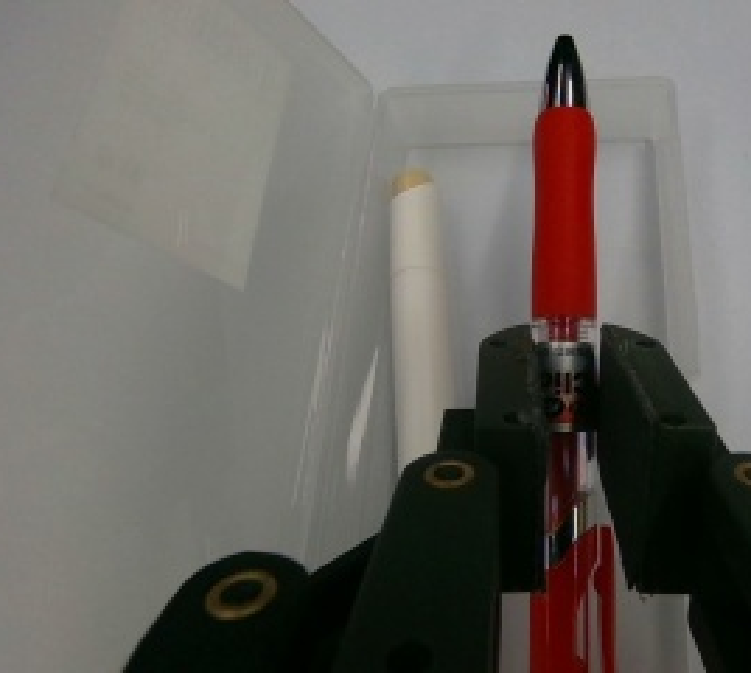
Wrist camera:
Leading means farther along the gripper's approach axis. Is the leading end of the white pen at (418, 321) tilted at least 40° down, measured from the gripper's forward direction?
No.
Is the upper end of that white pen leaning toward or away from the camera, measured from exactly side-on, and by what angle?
23° away.
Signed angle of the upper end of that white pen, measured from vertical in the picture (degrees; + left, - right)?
2
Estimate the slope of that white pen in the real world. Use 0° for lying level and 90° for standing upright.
2°.
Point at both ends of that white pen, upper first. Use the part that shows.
(413, 169) and (424, 471)
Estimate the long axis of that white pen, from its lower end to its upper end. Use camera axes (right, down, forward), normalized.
x=-0.01, y=-0.94, z=0.35
